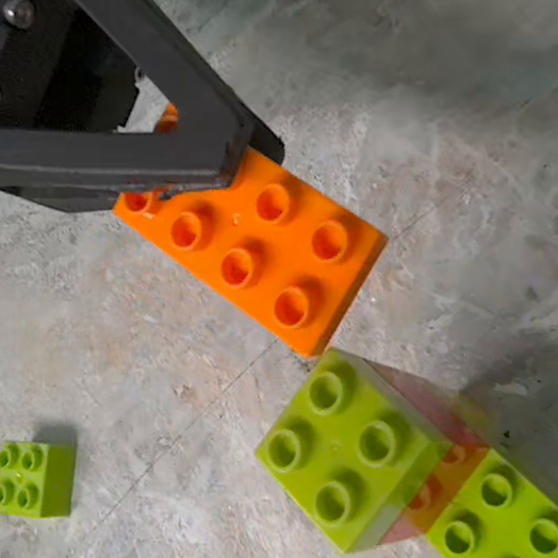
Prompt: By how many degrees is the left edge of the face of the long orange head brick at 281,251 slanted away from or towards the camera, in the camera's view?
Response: Away by 14 degrees

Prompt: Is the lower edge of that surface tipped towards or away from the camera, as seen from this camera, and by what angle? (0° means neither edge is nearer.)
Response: Towards by 7 degrees

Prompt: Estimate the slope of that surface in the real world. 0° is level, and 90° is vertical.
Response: 15 degrees

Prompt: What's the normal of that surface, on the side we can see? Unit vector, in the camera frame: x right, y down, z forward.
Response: [-0.24, -0.08, -0.97]

